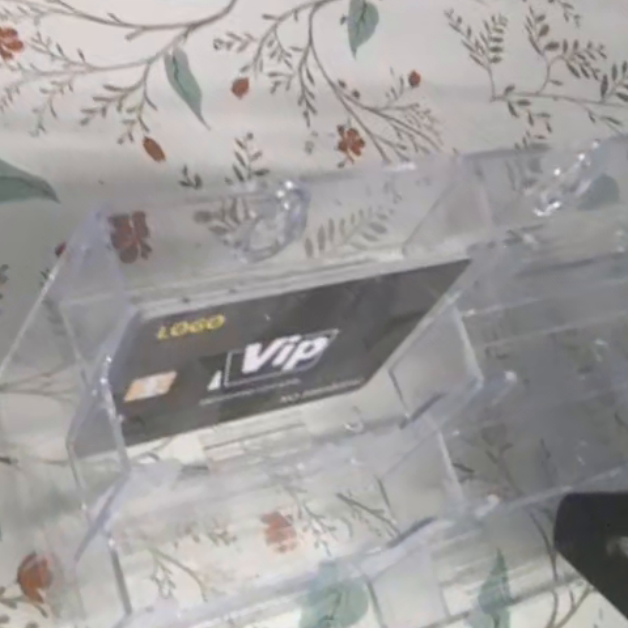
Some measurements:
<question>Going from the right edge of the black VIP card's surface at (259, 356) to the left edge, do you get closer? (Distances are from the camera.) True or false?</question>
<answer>true</answer>
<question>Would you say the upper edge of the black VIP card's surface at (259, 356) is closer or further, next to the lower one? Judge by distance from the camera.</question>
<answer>closer</answer>
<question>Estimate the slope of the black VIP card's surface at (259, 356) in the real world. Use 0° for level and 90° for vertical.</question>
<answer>78°</answer>
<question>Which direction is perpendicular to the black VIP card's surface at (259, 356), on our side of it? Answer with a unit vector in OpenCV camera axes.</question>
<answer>x=0.42, y=0.80, z=-0.42</answer>
